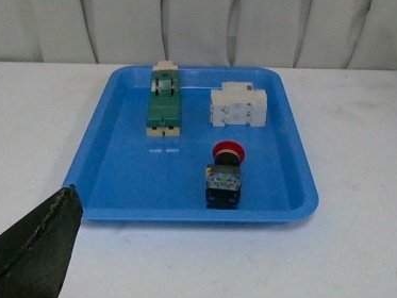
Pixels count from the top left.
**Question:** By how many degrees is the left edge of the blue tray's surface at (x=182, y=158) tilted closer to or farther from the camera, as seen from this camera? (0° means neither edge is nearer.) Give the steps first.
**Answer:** Normal (right, down, forward): x=0.00, y=-0.79, z=-0.61
Result: farther by 2 degrees

